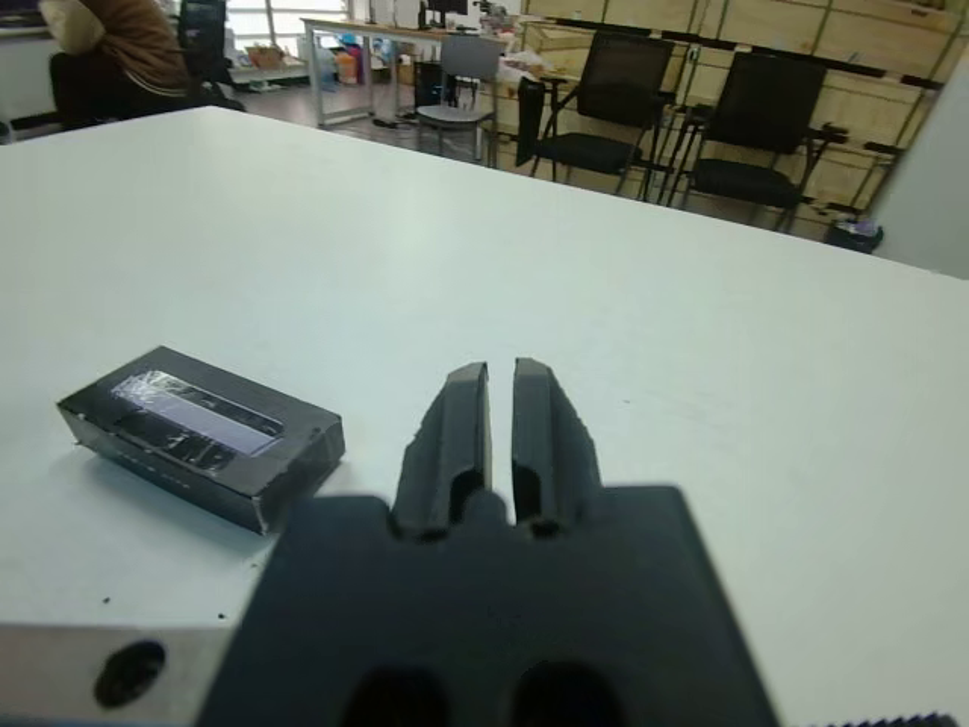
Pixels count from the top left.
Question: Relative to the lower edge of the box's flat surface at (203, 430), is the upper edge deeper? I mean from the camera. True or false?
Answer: true

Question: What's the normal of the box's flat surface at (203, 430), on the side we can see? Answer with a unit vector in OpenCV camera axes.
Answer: (0.08, -0.79, -0.60)

